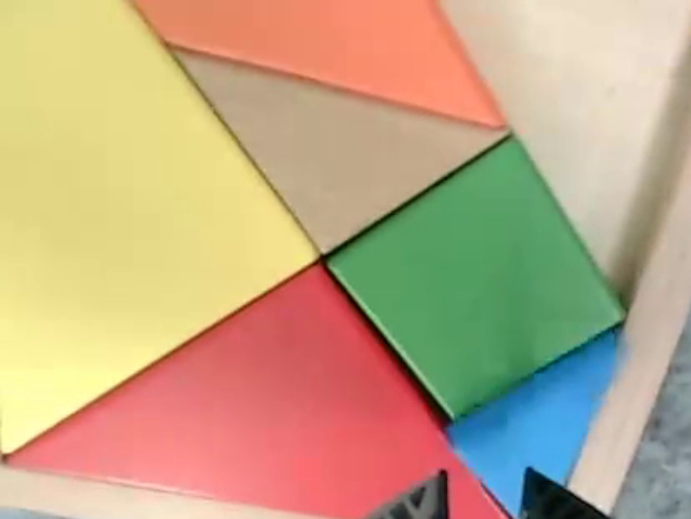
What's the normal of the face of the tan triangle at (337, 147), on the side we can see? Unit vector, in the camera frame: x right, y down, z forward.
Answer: x=-0.15, y=0.26, z=-0.95
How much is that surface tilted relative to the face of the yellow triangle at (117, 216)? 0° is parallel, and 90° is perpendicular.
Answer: 4°
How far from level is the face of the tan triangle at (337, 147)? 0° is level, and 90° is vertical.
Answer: 3°
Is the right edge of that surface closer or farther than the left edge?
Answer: Closer
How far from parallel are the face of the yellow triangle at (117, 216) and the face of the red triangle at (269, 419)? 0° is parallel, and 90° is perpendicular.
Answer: 0°
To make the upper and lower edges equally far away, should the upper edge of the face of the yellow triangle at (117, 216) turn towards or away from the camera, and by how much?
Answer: Turn it 18° away from the camera
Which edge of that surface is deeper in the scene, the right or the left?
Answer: Left
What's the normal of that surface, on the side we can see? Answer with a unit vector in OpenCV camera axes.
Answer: x=-0.18, y=0.31, z=-0.93
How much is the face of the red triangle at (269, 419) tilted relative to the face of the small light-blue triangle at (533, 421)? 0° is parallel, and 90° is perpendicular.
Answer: 4°
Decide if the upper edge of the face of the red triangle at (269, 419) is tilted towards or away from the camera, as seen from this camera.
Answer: Towards
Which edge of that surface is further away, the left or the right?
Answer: Left
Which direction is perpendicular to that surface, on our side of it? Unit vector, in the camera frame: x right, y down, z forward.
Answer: x=-0.18, y=0.32, z=-0.93
